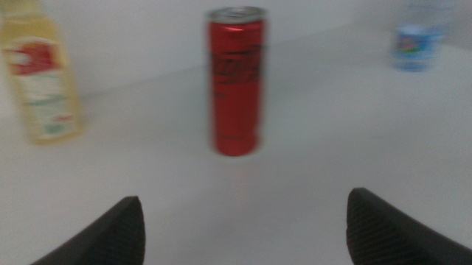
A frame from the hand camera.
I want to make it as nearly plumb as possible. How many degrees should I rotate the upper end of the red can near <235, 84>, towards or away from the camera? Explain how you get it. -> Ends: upper <236, 6>; lower <235, 156>
Axis, lower to upper (right, down, forward): [0.01, -0.79, -0.62]
Up: [-0.04, -0.86, -0.51]
Result: turn it away from the camera by 7°
